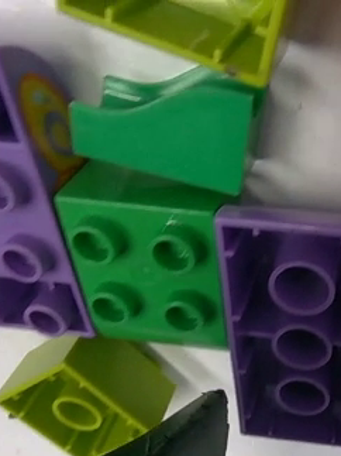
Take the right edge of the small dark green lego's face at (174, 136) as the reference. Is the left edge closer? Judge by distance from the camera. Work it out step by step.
Normal (right, down, forward): x=-0.33, y=0.49, z=-0.81
Result: no
